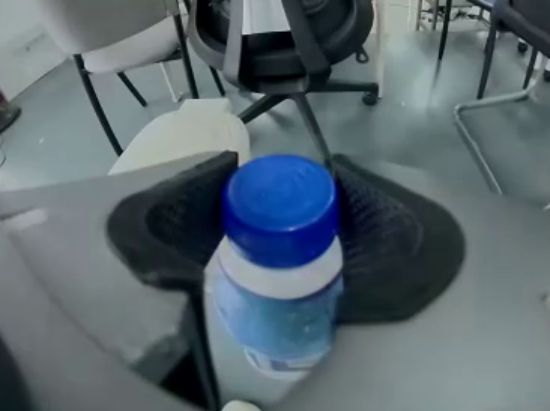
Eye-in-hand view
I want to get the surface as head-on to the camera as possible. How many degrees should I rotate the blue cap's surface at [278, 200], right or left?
turn it 3 deg right
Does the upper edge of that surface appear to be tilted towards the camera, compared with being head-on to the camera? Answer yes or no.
no
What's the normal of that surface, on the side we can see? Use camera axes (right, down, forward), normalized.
(-0.05, -0.35, -0.93)
